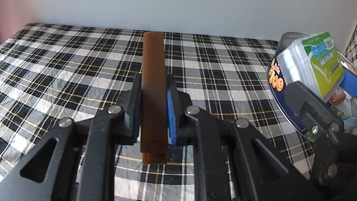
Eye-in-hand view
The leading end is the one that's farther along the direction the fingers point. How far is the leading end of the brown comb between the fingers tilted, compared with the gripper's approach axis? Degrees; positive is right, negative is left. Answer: -1
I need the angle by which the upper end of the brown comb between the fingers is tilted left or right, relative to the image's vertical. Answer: 1 deg left
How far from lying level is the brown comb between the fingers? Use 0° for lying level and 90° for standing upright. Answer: 23 deg
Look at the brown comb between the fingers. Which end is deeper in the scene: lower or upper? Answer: The upper end
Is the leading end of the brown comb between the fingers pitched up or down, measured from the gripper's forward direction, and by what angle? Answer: 37 deg up
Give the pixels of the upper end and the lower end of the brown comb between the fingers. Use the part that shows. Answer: (153, 32) and (155, 163)
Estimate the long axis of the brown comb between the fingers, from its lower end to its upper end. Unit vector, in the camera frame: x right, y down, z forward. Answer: (-0.08, -0.96, 0.27)
